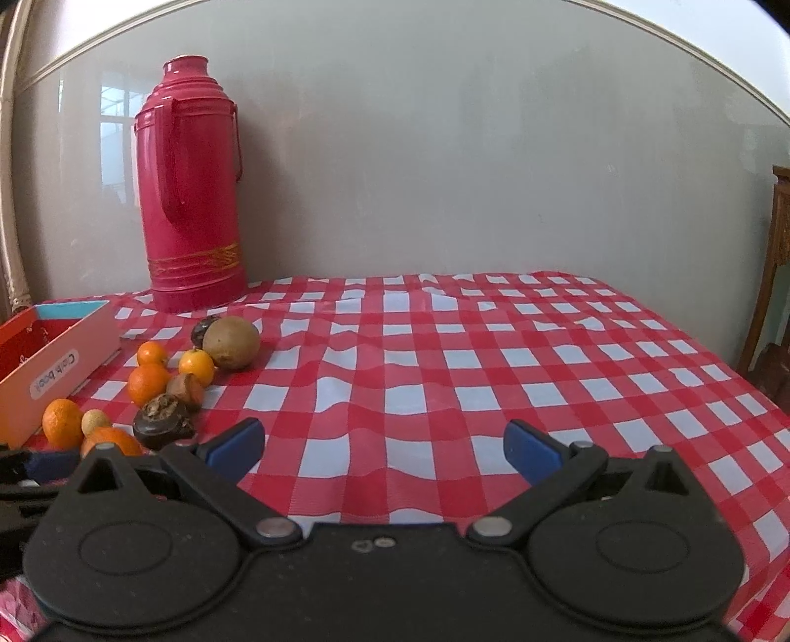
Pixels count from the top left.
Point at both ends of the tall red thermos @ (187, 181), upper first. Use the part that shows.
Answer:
(186, 55) and (204, 309)
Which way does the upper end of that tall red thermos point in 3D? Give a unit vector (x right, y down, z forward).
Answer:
[0.02, -0.91, -0.42]
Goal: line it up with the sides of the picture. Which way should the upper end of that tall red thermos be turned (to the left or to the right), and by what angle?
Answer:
turn it right by 4°
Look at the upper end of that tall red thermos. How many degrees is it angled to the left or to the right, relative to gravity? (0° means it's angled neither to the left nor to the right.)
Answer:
0°
